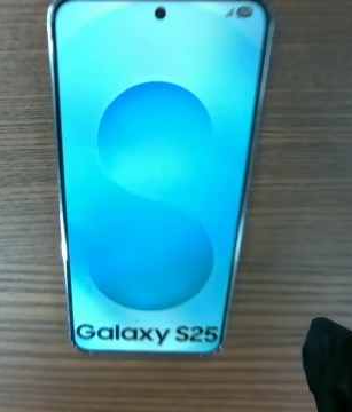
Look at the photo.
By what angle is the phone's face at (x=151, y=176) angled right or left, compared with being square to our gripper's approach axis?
0°
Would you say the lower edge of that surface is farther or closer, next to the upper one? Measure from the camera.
Farther
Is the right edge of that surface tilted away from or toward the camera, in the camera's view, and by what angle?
4° away from the camera
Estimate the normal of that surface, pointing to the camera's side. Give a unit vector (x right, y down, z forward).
[0.12, 0.41, -0.90]
